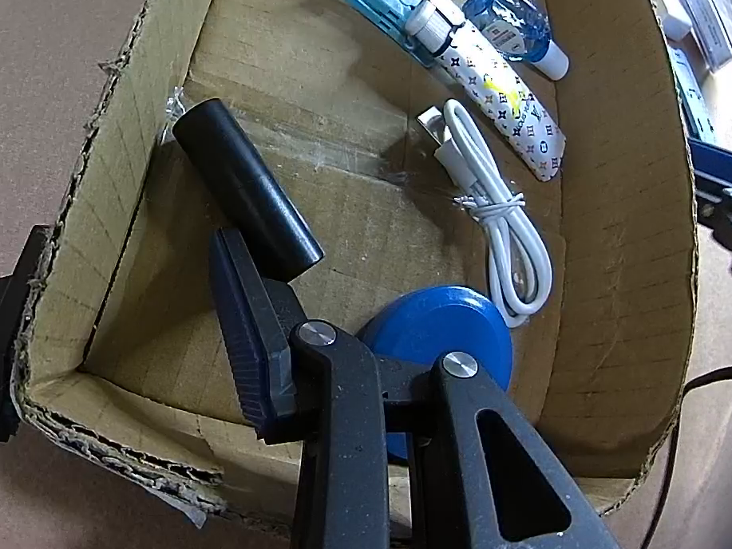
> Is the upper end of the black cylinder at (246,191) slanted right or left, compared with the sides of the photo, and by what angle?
34° left
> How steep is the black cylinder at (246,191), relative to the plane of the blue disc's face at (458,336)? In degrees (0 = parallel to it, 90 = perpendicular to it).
1°
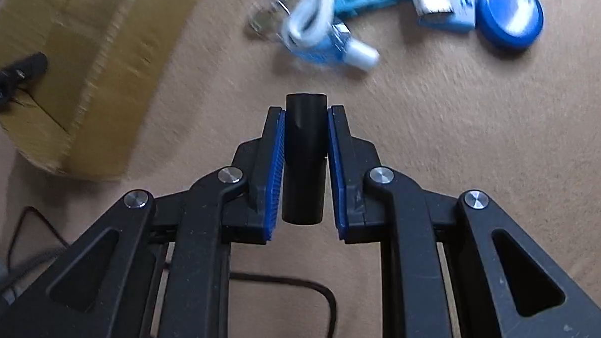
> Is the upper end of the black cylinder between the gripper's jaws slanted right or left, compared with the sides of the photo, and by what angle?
2° right
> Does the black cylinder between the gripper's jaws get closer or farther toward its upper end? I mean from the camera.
closer
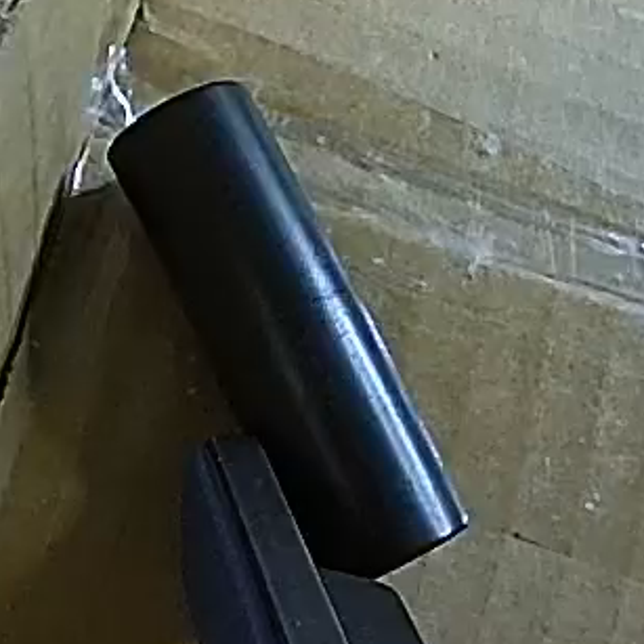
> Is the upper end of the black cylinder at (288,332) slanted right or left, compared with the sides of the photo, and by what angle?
27° left
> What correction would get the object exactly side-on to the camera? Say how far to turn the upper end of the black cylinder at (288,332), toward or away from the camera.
turn it 6° toward the camera
